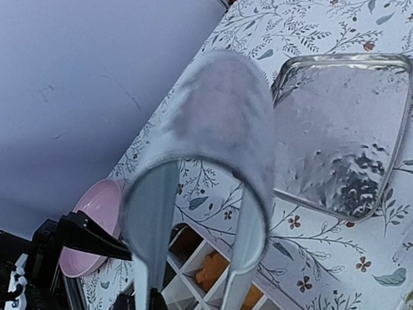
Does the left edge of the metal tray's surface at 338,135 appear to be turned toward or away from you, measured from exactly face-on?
Away
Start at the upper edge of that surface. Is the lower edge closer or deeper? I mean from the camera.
Closer
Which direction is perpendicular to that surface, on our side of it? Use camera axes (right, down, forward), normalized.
(-0.63, -0.49, -0.60)
